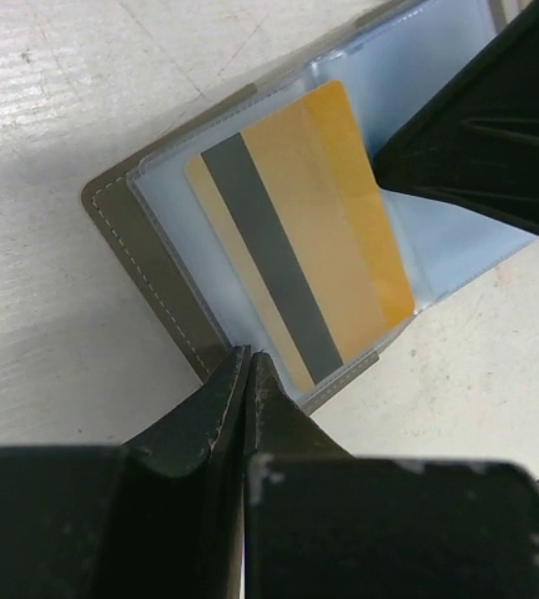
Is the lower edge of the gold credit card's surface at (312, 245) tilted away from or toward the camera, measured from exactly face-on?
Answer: away
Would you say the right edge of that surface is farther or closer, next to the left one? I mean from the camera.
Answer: farther
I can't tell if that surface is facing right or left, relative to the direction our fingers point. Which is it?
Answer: right
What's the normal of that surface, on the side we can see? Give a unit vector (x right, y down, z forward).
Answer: (0.36, 0.25, -0.90)
